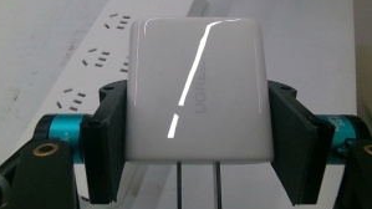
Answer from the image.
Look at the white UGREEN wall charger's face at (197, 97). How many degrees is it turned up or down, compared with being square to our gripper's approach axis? Up by 30 degrees
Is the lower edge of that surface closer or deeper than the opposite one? Closer
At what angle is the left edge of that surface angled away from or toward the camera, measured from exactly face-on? Toward by 2 degrees
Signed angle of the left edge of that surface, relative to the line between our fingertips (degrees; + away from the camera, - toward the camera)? 3
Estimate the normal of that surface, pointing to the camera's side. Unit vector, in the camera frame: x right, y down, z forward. (0.00, -0.20, -0.98)
